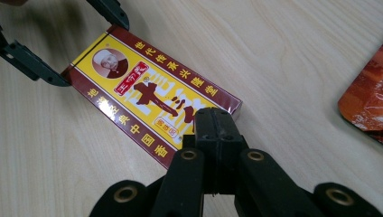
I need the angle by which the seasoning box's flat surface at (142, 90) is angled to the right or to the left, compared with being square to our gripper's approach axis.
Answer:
left by 11°
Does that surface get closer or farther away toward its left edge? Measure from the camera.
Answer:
farther away
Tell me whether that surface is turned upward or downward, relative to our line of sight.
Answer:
up
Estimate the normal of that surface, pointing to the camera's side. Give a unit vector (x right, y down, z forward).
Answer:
(-0.14, -0.38, -0.92)
